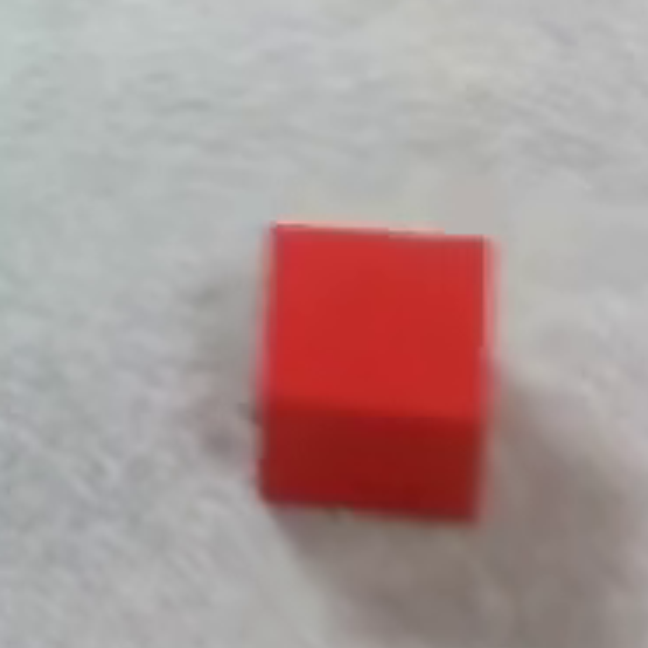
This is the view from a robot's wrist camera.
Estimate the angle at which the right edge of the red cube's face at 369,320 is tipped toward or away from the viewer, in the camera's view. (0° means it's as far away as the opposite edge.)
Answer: 3 deg away from the viewer
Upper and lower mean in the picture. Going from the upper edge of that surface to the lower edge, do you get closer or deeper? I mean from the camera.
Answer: Closer
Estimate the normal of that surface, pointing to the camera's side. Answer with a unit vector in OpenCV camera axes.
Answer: (0.02, -0.55, -0.84)
